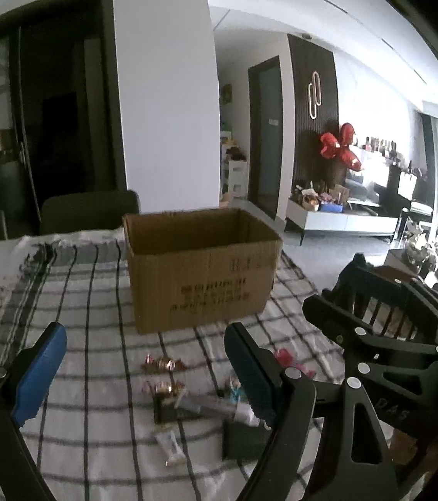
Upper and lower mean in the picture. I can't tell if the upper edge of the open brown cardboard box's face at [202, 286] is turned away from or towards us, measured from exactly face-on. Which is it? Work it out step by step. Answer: Normal (right, down, forward): [0.37, 0.50, -0.78]
Result: towards us
